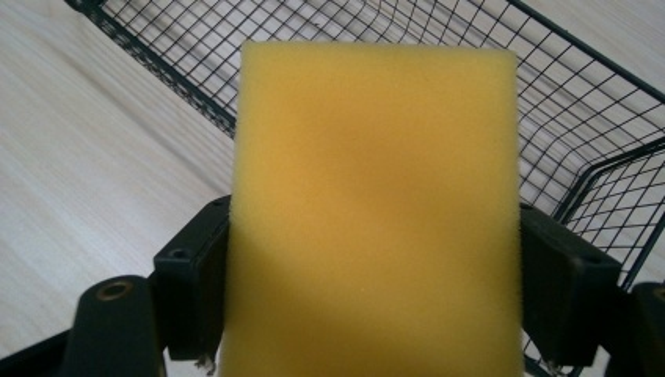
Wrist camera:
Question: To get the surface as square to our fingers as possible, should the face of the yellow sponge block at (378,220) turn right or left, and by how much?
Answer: 0°

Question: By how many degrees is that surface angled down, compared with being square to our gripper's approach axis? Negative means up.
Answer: -21

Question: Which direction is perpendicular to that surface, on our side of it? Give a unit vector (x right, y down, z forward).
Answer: x=0.01, y=-0.05, z=-1.00

